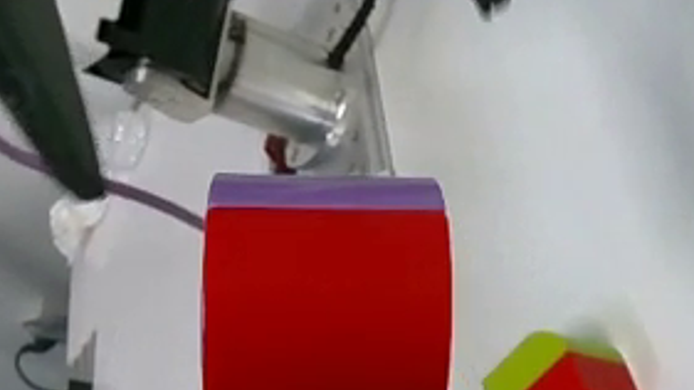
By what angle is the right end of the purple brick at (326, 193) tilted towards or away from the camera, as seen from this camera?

0°

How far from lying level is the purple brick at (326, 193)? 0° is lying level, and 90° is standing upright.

59°

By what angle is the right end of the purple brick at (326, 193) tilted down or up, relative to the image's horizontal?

1° down

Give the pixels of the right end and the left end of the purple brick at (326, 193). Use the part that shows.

(443, 196) and (208, 190)

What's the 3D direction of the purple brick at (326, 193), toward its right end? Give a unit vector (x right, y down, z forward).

(1.00, 0.02, 0.02)

